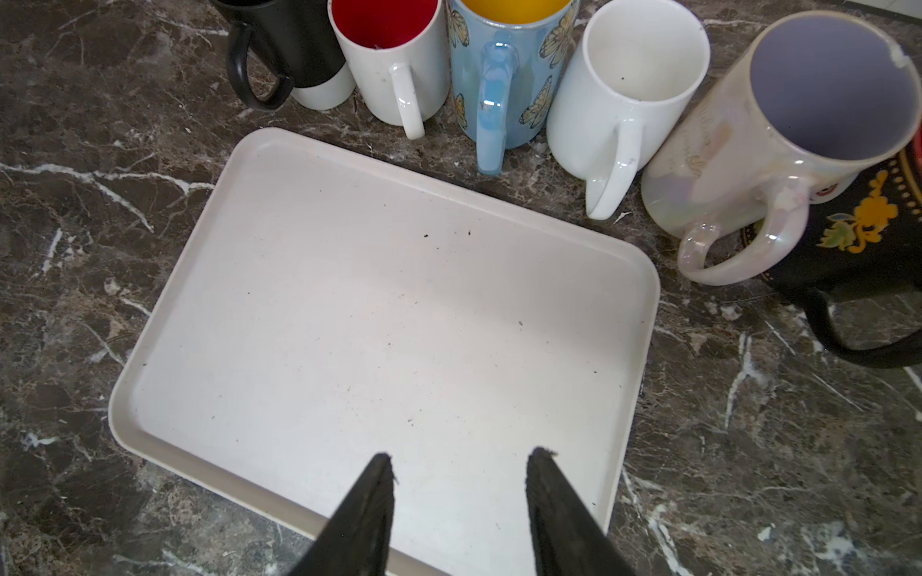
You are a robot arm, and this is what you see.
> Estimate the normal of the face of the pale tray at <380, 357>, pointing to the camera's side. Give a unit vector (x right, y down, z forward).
x=-0.04, y=-0.20, z=-0.98
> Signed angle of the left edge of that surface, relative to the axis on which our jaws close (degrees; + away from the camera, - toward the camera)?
3
